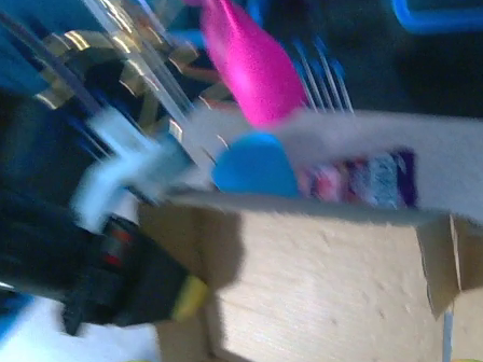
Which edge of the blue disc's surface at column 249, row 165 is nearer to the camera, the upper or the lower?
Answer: lower
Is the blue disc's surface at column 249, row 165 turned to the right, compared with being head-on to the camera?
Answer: no
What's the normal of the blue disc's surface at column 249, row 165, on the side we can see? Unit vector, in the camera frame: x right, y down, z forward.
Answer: [-0.42, -0.59, -0.69]
